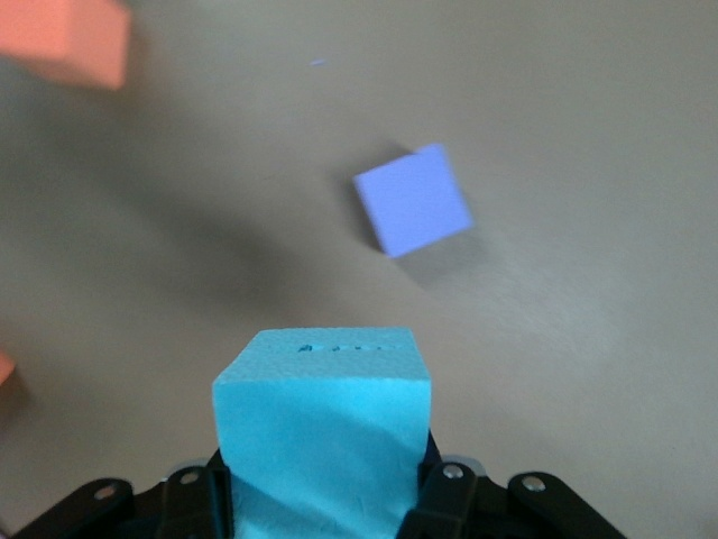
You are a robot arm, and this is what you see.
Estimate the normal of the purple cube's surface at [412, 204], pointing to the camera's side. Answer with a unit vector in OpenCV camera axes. [-0.06, 0.06, -1.00]
